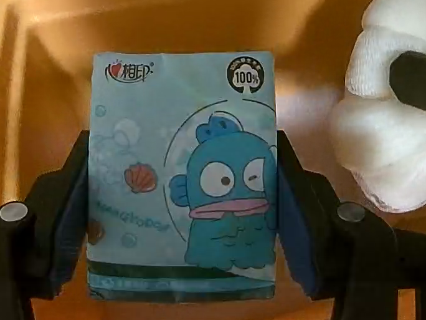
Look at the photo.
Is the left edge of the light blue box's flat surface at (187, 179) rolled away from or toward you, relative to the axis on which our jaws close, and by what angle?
0 degrees
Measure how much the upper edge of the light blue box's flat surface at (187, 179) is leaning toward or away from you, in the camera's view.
Toward by 4 degrees
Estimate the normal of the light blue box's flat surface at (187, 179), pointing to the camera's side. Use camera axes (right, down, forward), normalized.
[0.10, 0.02, -1.00]
